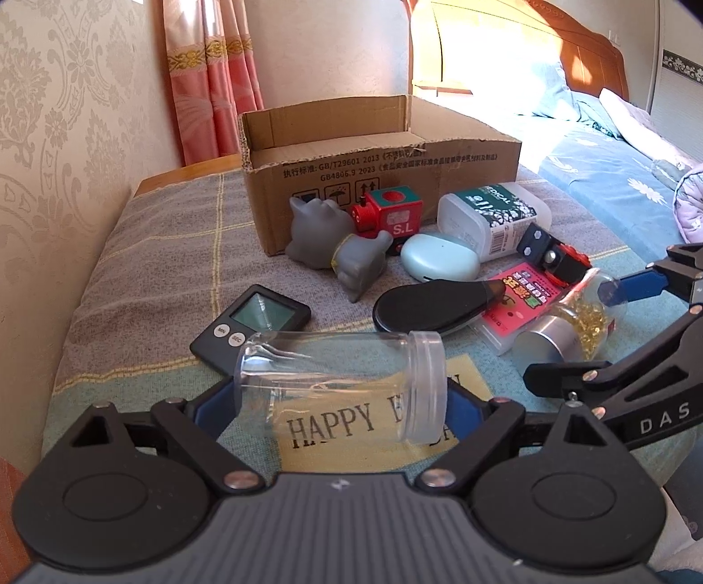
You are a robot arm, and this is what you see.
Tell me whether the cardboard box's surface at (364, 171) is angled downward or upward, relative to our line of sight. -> Downward
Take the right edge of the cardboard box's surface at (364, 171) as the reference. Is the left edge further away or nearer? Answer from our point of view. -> Nearer
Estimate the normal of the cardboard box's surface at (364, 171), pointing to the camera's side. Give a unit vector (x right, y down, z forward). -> [0.34, 0.65, -0.68]
